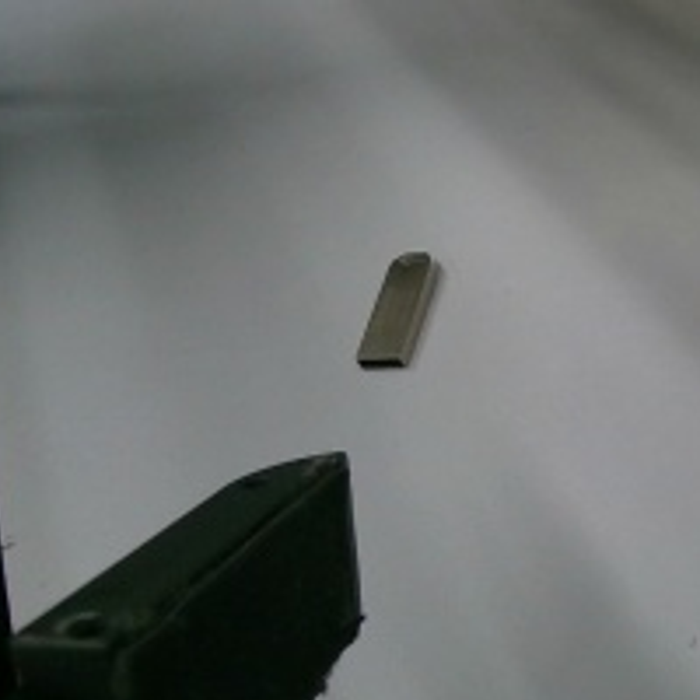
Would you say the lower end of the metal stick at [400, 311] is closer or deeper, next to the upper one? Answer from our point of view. closer
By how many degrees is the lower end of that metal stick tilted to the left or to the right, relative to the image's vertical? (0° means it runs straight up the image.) 21 degrees to the left
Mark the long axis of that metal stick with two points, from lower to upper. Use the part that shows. [377, 372] and [423, 251]
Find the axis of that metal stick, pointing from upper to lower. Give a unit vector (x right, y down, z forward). [-0.31, 0.77, -0.57]
